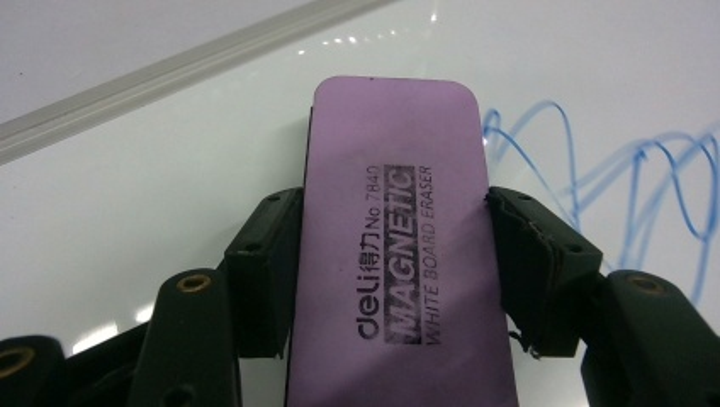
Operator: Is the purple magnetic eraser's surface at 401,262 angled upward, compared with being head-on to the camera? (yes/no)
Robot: yes
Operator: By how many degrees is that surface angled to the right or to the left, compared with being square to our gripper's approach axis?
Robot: right by 2 degrees
